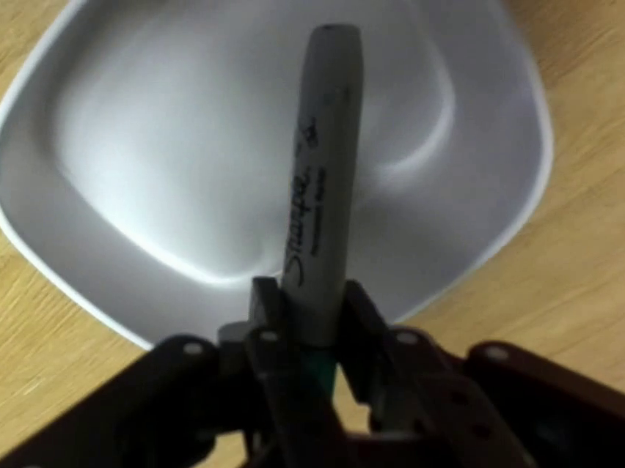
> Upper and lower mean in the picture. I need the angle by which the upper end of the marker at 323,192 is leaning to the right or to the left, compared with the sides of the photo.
5 degrees right
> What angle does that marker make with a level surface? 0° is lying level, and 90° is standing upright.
27 degrees
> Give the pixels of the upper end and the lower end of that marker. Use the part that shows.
338,24 and 309,347
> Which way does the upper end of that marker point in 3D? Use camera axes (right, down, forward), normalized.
x=0.08, y=-0.99, z=-0.07
